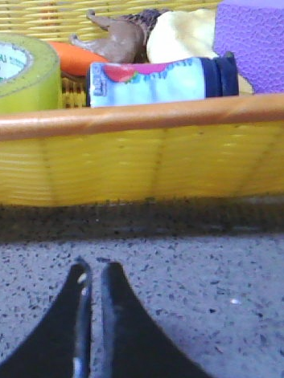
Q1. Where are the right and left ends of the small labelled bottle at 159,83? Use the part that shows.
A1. 238,76 and 85,89

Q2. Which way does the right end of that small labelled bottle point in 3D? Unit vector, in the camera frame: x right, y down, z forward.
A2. (0.99, -0.08, 0.13)

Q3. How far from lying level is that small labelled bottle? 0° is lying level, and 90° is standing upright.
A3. 1 deg

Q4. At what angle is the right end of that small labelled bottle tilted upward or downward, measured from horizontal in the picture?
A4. 5 deg up

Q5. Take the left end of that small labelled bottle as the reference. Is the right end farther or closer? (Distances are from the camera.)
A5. Farther

